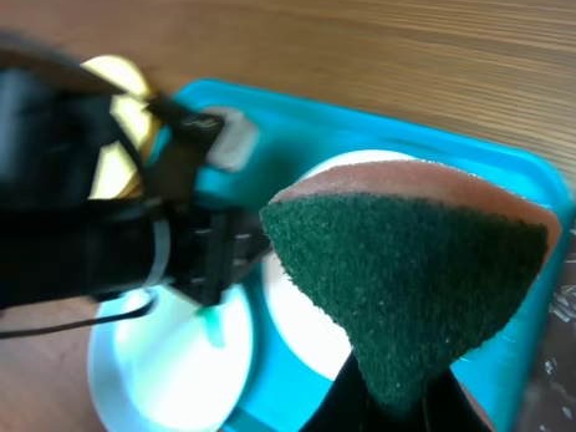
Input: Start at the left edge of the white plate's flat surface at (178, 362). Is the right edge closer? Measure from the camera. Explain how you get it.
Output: Normal (right, down, forward): [-0.55, -0.14, -0.82]
Result: yes
